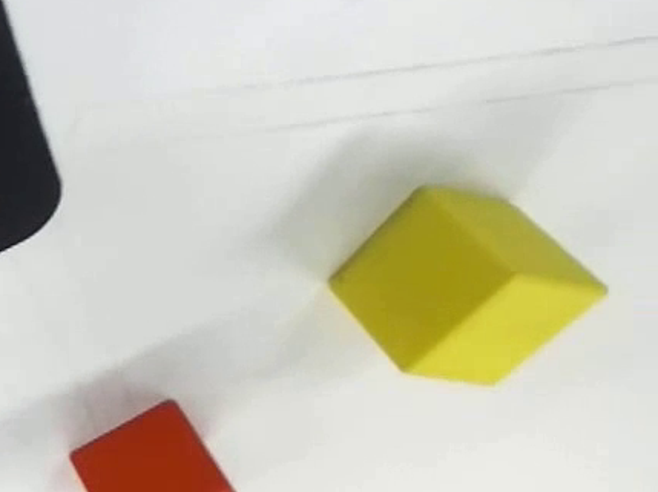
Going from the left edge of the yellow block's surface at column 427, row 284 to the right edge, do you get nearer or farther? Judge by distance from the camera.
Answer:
nearer
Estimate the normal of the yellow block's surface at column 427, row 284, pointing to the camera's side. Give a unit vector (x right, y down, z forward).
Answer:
x=-0.65, y=-0.14, z=-0.75
